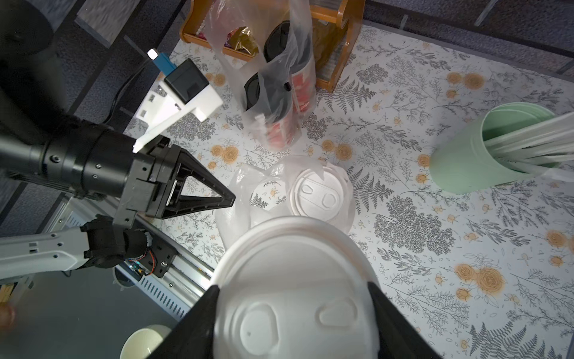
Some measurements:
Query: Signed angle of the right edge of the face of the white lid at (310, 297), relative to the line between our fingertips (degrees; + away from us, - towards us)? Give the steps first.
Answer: Normal (right, down, forward): [-0.12, -0.37, -0.92]
Line between the fingertips: [1.00, 0.01, -0.02]
Result: -6
